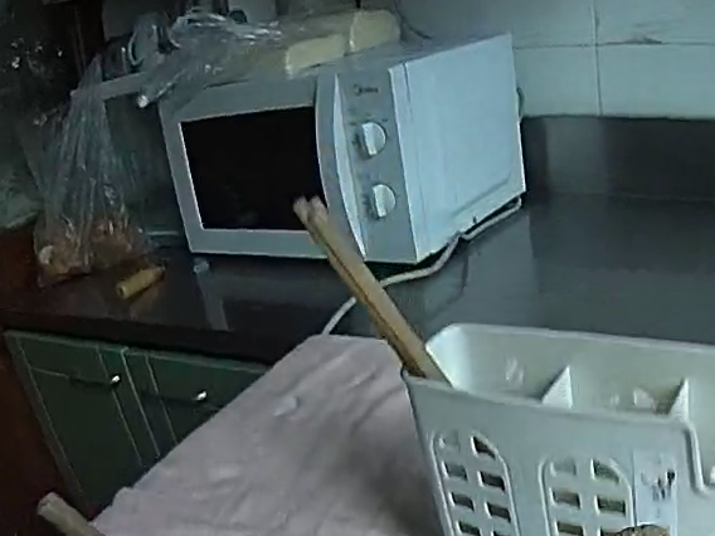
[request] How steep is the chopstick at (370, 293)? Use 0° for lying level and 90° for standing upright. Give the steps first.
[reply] Ends: lower (440, 388); upper (301, 197)
Axis, upper to lower (right, down, forward): (0.59, 0.80, -0.05)
Up: (-0.20, -0.92, -0.33)
Result: 58 degrees
